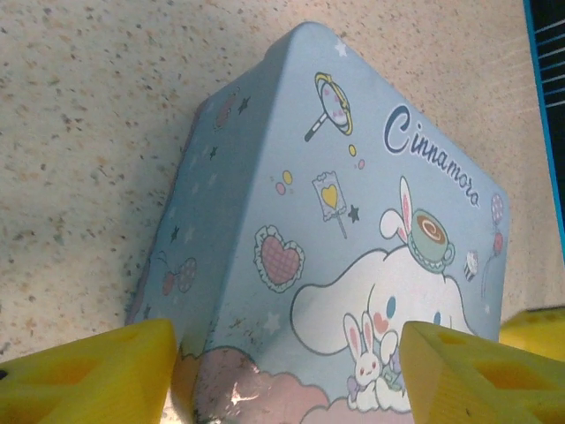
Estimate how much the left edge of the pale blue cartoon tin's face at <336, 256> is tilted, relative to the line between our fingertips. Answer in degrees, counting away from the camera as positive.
-38
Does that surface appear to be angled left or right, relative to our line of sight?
Right.
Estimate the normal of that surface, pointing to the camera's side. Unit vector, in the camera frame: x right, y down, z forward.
(0.60, -0.04, -0.80)
